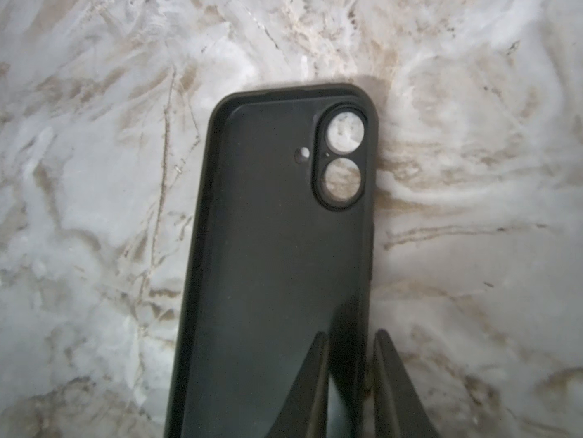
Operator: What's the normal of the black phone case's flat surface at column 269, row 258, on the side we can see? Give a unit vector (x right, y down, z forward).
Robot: [-0.45, -0.07, -0.89]
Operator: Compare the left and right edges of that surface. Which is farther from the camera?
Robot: Left
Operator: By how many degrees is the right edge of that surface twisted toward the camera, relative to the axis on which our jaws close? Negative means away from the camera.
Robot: 15
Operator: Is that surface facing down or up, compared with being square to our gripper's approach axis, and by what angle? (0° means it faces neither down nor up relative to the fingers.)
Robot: 36 degrees up
